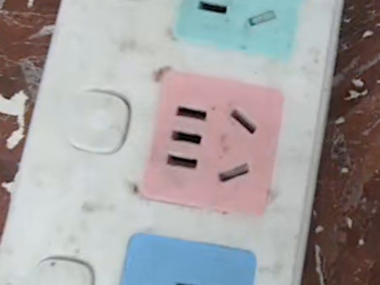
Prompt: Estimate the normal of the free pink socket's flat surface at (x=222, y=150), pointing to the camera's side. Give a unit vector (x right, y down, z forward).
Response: (-0.13, -0.18, -0.98)

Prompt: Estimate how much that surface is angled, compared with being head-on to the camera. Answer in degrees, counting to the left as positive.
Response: 5

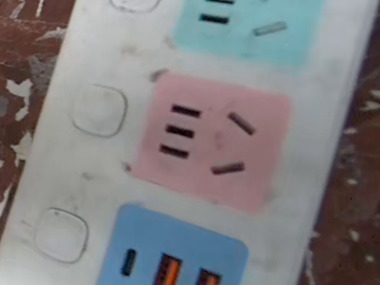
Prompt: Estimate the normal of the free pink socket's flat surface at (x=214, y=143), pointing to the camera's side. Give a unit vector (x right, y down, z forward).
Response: (0.00, -0.15, -0.99)

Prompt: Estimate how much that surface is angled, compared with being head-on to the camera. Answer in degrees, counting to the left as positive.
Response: -2

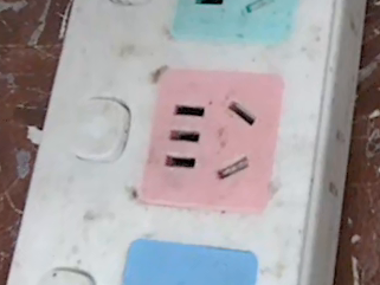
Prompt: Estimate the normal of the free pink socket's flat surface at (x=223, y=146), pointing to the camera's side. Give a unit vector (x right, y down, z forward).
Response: (-0.36, -0.29, -0.89)

